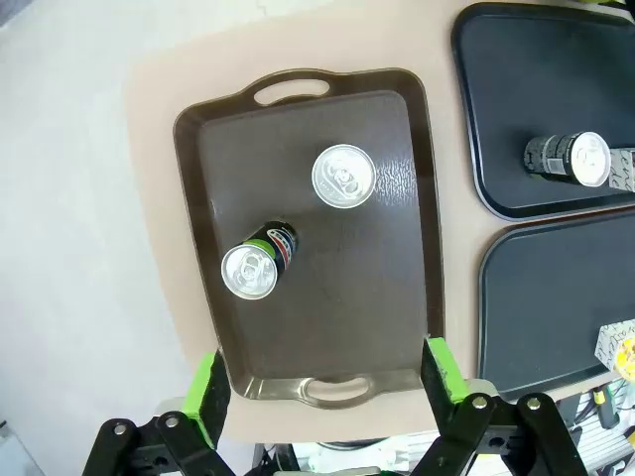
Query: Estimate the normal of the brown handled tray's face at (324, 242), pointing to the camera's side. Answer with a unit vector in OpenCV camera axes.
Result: x=-0.10, y=0.24, z=-0.96
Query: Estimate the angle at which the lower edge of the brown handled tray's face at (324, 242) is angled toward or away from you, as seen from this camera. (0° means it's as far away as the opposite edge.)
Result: away from me by 15 degrees
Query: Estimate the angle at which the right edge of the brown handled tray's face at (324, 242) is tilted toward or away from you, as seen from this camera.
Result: toward me by 5 degrees
